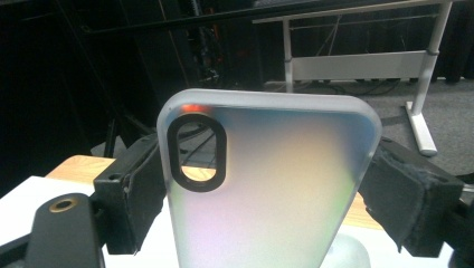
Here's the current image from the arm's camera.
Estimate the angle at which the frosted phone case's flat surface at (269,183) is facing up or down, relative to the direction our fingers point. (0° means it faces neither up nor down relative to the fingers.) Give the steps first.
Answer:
Normal (right, down, forward): x=0.00, y=0.49, z=-0.87
Fingers: x=-0.01, y=-0.31, z=0.95
Result: Down by 11 degrees
